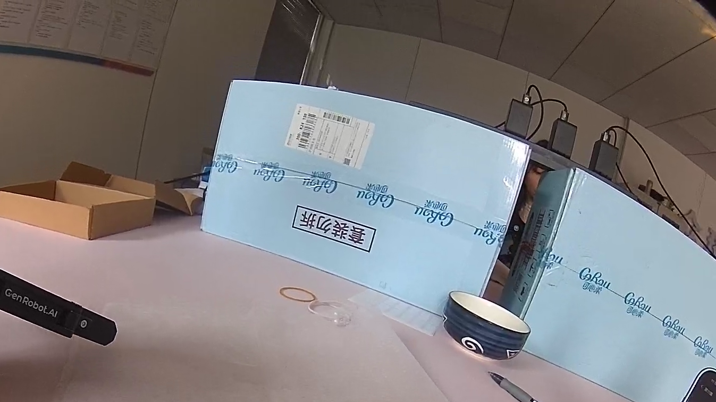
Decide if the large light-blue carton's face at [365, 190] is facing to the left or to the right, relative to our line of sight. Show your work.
Normal (right, down, forward): x=-0.28, y=-0.01, z=-0.96
Result: left
